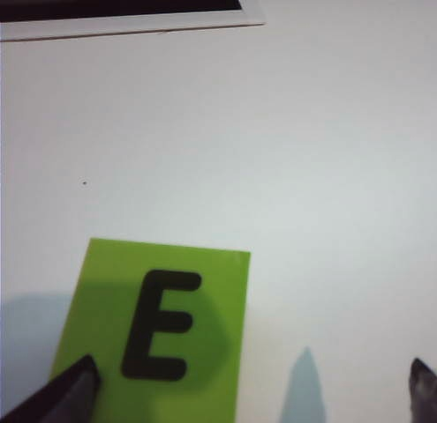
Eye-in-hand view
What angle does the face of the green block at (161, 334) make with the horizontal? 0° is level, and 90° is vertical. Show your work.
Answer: Normal (right, down, forward): x=0.03, y=-0.50, z=-0.87
Up: x=0.04, y=-0.47, z=-0.88
Result: 2°
